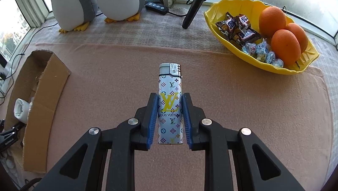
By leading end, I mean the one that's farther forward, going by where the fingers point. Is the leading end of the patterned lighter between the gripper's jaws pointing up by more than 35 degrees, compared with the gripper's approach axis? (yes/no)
Yes.

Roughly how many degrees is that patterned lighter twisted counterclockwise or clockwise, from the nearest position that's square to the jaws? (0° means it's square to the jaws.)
Clockwise by 1 degree.

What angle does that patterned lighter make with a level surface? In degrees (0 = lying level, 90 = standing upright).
12 degrees.

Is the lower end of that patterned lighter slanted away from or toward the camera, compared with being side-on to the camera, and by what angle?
Toward the camera by 6 degrees.

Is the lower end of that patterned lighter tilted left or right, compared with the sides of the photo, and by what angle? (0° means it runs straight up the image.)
Left by 1 degree.

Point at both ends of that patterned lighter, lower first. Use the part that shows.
(x=169, y=144) and (x=170, y=63)

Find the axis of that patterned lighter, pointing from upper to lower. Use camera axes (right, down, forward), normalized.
(-0.02, 0.99, -0.16)

